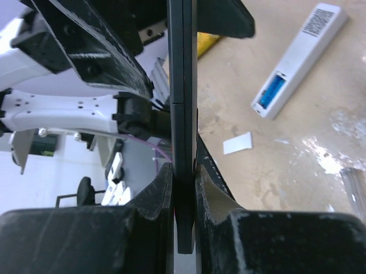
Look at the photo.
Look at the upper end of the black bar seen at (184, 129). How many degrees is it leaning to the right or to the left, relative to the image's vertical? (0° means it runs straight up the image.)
0 deg
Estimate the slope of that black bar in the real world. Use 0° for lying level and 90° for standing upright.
20 deg
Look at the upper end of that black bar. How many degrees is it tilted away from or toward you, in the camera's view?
Toward by 22 deg
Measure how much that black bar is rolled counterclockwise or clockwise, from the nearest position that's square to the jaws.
0 deg
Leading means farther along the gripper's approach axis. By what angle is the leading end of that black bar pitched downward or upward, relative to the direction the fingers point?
Up by 59 deg
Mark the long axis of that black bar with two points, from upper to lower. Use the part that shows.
(184, 0) and (184, 253)
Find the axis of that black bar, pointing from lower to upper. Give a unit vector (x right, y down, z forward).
(0.00, -0.95, -0.31)
